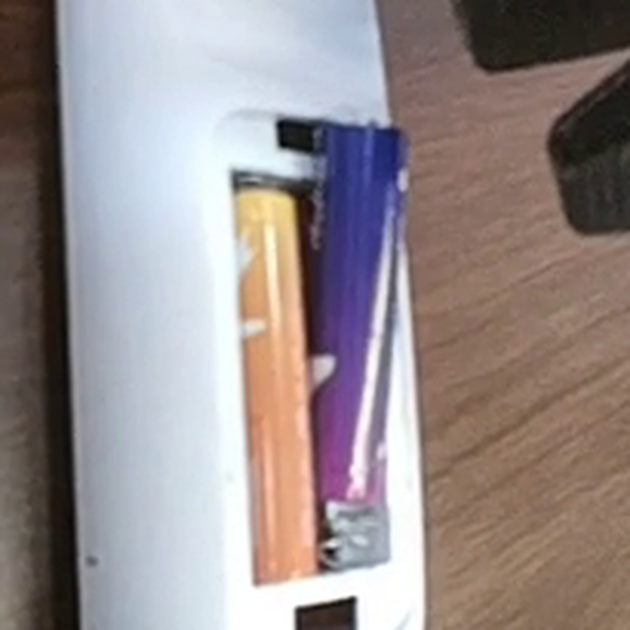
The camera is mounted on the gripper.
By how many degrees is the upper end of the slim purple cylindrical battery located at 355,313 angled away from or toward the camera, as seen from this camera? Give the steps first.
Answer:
Ends: upper 361,125; lower 344,500
Axis, lower to upper (right, down, forward): [0.05, -1.00, 0.05]
Result: 3 deg away
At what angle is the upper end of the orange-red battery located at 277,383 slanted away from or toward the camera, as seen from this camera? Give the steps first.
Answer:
Ends: upper 265,184; lower 285,582
Axis, lower to upper (right, down, forward): [-0.06, -0.99, 0.12]
Result: 3 deg away
